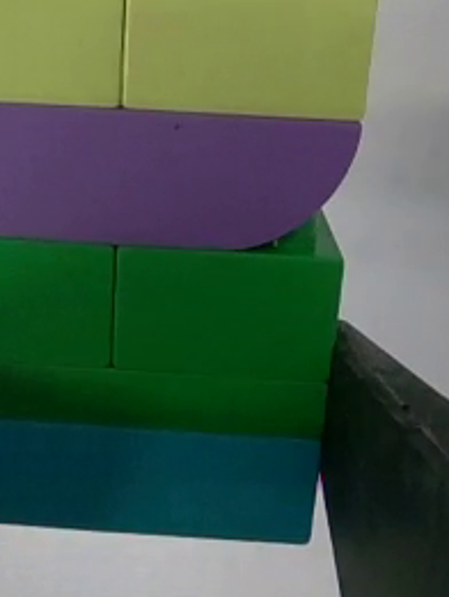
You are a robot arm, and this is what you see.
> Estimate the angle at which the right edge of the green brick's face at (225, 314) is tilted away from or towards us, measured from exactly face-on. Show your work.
Normal (right, down, forward): [0.04, 0.39, -0.92]
Result: Away from us by 3°.
